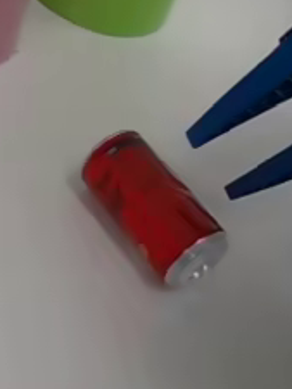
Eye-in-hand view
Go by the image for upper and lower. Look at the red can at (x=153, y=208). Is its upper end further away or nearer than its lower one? Further away
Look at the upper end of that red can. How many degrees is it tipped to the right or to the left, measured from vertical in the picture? To the left by 39 deg
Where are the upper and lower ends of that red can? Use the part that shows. (x=101, y=143) and (x=205, y=272)
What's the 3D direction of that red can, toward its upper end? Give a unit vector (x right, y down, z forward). [-0.57, -0.70, 0.42]
